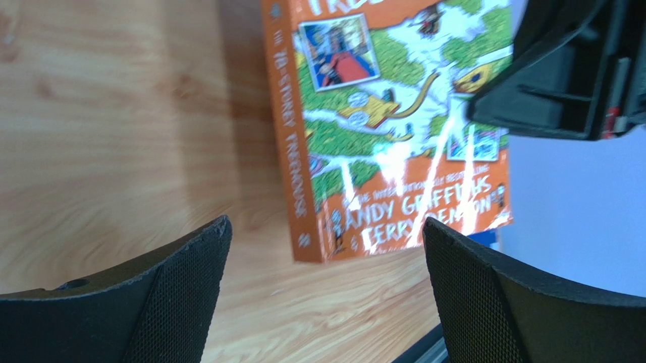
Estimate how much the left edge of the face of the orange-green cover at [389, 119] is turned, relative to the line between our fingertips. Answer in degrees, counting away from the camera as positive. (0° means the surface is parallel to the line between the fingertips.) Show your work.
Normal (right, down, forward): (0.28, 0.02, -0.96)
Line between the fingertips: (1.00, 0.01, -0.02)
Result: -17

